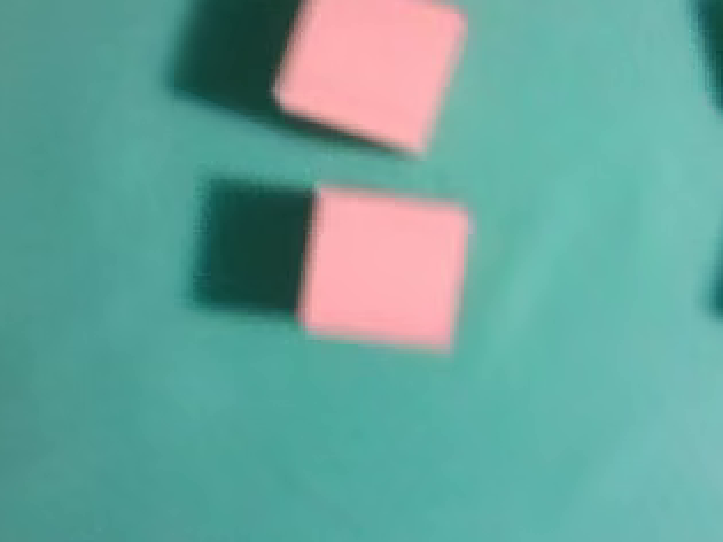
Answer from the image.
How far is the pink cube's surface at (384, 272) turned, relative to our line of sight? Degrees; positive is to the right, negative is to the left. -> 3
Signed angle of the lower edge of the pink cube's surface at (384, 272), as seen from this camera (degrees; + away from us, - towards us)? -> 3
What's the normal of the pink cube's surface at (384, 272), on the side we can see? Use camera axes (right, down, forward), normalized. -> x=0.03, y=0.05, z=-1.00
